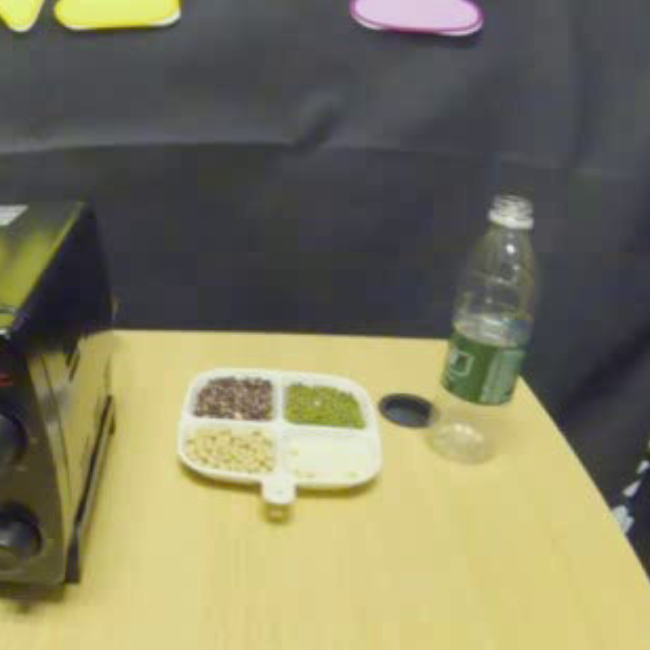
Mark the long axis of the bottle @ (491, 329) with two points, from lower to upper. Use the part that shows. (458, 461) and (509, 195)
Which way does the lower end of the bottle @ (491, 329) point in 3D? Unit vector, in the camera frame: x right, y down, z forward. x=-0.13, y=0.97, z=0.20
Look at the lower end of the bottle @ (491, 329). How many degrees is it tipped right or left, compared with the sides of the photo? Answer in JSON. {"direction": "left", "degrees": 11}
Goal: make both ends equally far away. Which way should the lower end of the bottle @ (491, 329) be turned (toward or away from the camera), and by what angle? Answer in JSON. {"turn": "toward", "degrees": 10}
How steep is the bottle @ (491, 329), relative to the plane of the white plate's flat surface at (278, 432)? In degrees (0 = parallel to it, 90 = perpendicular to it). 73°
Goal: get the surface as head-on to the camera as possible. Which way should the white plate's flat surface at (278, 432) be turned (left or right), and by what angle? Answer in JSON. {"turn": "left", "degrees": 9}
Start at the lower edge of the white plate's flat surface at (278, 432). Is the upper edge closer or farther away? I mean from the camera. farther away
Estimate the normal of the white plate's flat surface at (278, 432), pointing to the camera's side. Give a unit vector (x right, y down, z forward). x=0.11, y=-0.87, z=-0.48
